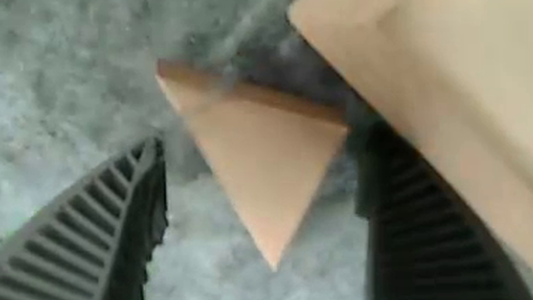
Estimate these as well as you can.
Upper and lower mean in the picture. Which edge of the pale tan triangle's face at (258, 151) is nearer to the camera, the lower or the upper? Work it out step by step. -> Normal (right, down, forward): x=0.04, y=0.54, z=-0.84
Result: Upper.
